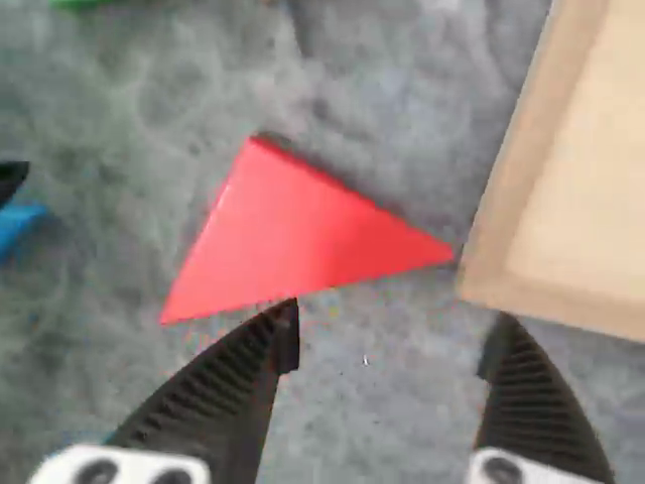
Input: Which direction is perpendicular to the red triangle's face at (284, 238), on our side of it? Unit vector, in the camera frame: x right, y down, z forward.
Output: (-0.09, 0.33, -0.94)
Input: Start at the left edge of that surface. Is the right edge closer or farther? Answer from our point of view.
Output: Closer.
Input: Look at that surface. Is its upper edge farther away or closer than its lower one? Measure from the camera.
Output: Closer.
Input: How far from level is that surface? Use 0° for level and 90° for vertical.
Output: 2 degrees.
